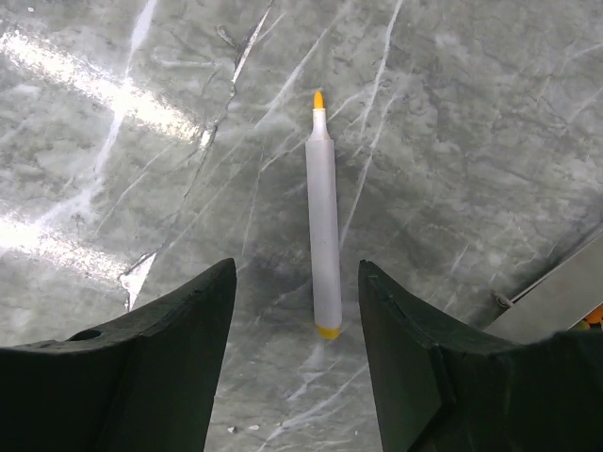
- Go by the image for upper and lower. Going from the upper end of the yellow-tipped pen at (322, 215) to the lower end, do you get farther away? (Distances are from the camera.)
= Yes
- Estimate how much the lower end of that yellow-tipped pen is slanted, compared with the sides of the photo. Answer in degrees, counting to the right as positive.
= 3
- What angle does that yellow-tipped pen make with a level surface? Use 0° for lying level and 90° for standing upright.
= 0 degrees
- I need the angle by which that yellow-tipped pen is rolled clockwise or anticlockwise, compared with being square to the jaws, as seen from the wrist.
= Anticlockwise by 4 degrees
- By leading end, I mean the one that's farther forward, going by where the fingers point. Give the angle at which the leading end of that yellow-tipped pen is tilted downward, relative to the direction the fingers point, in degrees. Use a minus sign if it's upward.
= -51
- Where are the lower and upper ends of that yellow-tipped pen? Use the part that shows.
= (328, 338) and (316, 90)
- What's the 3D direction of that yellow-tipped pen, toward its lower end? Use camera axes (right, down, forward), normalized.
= [0.06, 0.98, 0.20]
